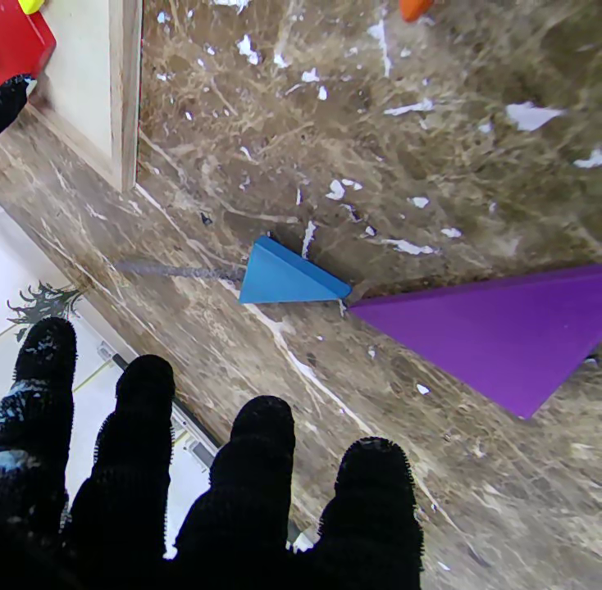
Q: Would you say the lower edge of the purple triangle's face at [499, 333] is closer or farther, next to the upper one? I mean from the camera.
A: farther
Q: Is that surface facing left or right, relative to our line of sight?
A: left
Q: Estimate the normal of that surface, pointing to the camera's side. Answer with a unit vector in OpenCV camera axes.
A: (-0.61, 0.50, -0.61)
